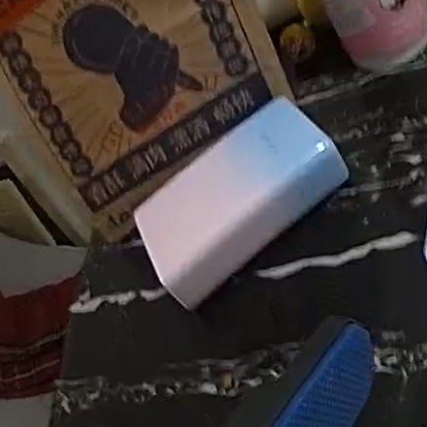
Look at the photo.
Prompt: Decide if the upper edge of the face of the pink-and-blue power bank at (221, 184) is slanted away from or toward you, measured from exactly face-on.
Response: Away

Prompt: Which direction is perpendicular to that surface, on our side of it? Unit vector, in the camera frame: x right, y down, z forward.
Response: (-0.50, -0.60, -0.63)

